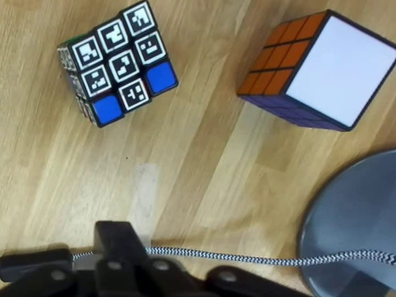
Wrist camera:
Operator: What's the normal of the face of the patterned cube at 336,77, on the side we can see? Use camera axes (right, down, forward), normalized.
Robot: x=0.37, y=0.11, z=-0.92
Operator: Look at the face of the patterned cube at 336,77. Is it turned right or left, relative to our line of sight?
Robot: Right.
